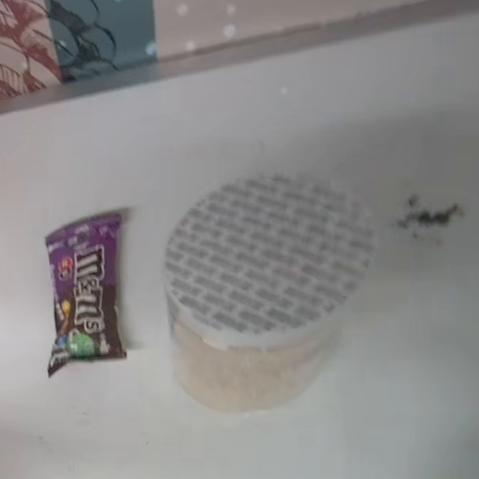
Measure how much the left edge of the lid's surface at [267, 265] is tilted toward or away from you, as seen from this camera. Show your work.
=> Normal (right, down, forward): (-0.01, -0.54, -0.84)
Result: Toward me by 3 degrees
